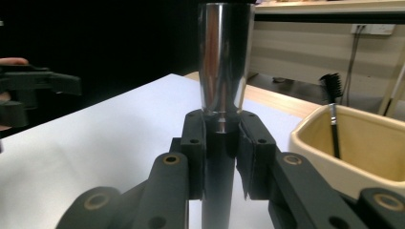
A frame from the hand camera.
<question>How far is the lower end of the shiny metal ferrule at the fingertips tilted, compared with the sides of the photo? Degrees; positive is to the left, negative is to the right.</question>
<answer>-2</answer>
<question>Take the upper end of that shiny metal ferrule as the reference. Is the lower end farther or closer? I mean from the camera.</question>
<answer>farther</answer>
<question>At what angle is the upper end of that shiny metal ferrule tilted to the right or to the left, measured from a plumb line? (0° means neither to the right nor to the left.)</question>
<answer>1° right</answer>
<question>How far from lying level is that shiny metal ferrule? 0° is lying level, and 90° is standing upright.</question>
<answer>77°</answer>
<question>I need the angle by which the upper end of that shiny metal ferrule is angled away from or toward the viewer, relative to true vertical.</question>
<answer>13° away</answer>
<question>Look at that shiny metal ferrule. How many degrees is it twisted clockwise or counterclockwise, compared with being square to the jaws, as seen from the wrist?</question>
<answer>4° CCW</answer>
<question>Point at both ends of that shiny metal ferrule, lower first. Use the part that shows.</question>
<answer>column 225, row 132 and column 220, row 2</answer>
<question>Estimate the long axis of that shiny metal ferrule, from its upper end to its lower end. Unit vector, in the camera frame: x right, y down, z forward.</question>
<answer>(0.07, 0.94, 0.33)</answer>
